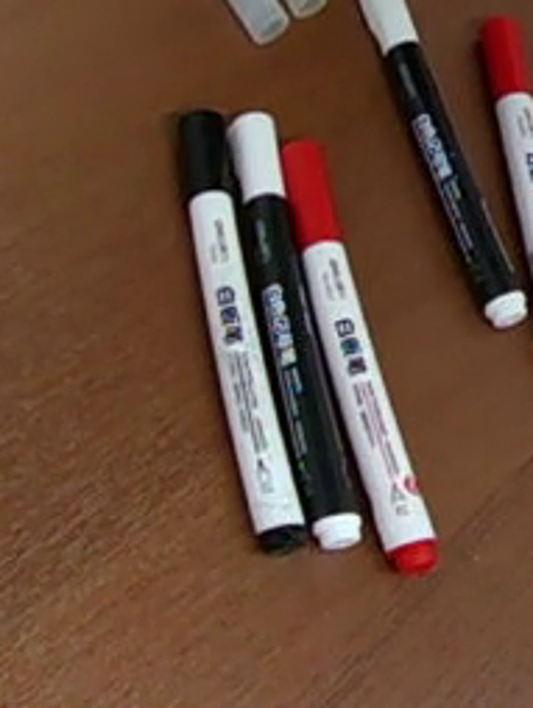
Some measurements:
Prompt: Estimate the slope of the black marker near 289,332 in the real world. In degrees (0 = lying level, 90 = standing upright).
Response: 0°

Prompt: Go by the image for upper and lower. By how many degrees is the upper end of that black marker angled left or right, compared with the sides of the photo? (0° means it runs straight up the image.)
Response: Left by 12°

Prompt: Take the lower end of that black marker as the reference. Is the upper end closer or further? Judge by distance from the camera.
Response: Further

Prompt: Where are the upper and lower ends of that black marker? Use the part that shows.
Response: 250,112 and 344,548

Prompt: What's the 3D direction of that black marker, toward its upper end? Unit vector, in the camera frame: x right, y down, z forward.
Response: x=-0.18, y=-0.91, z=0.37

